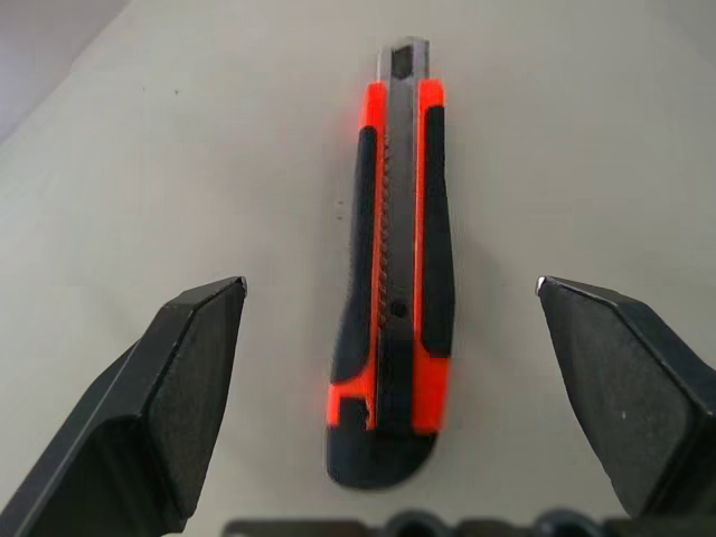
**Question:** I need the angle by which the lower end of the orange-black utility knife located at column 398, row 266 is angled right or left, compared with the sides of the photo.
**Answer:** 4 deg left.

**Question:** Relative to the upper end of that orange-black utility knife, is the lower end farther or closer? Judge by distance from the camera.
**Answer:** Closer.

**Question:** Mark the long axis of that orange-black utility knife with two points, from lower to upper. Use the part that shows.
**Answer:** column 383, row 490 and column 412, row 38

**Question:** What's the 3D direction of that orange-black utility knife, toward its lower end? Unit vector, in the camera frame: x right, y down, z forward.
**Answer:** x=-0.08, y=0.97, z=-0.23

